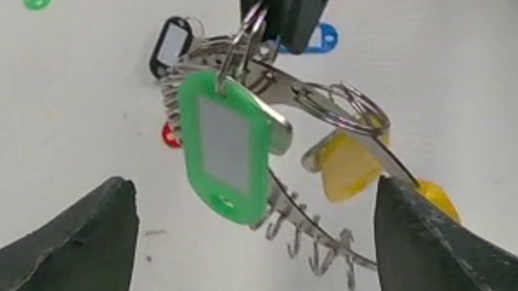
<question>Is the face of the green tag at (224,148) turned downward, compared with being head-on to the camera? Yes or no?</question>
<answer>Yes.</answer>
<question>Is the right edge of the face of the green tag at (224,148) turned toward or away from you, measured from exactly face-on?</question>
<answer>Toward.</answer>
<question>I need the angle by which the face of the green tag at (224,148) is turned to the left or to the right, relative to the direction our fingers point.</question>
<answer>Left by 29 deg.</answer>
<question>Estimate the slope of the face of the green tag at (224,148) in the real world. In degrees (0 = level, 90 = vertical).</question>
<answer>65 deg.</answer>
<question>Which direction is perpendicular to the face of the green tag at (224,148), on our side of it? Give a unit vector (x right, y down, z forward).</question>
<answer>[-0.50, 0.59, -0.63]</answer>
